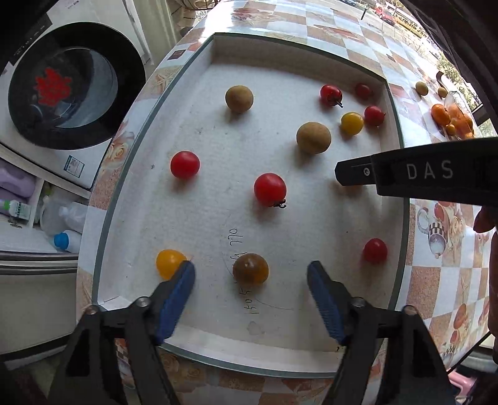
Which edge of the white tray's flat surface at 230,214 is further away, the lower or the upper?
upper
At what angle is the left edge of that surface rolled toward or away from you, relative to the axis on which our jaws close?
toward by 1 degree
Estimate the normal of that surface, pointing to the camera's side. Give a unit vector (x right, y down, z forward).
[0.01, -0.24, -0.97]
